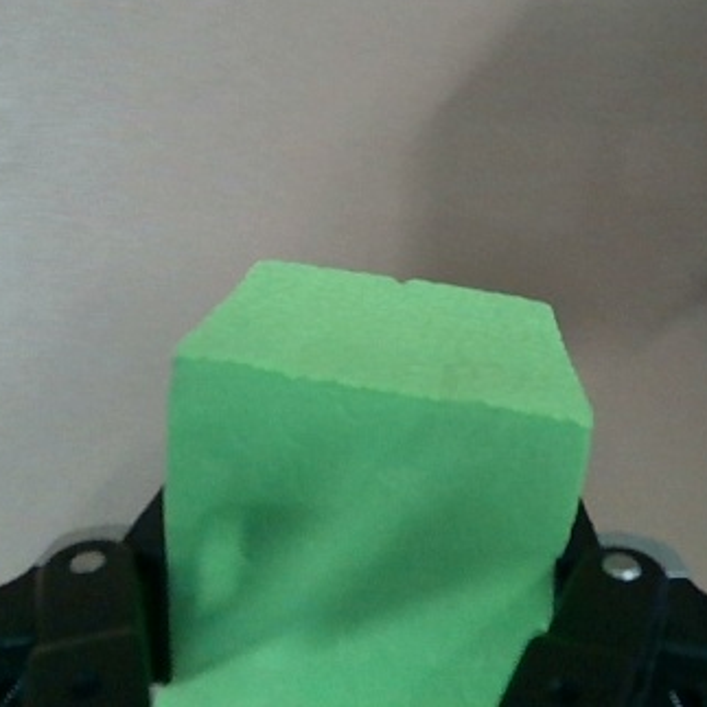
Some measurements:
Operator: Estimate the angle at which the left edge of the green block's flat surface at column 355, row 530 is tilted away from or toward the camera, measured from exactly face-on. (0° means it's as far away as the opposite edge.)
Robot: Away by 5 deg
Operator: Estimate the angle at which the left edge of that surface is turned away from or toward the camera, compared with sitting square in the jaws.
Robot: 0 deg
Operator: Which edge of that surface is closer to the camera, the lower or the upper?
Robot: Upper
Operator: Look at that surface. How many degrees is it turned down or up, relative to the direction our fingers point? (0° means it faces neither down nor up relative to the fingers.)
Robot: Down by 3 deg
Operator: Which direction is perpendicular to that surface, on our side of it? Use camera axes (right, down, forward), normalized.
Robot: [-0.08, 0.32, -0.94]
